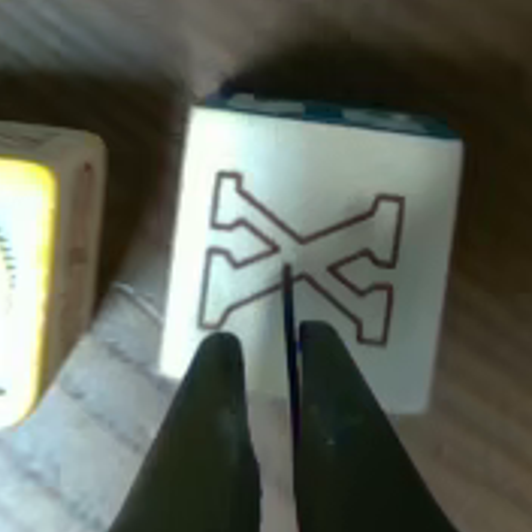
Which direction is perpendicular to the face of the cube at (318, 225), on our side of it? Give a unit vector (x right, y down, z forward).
[0.03, 0.12, -0.99]
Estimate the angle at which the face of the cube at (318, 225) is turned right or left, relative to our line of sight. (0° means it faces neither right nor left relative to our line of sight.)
5° right
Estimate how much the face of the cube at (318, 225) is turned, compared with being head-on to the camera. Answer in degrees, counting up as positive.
-5
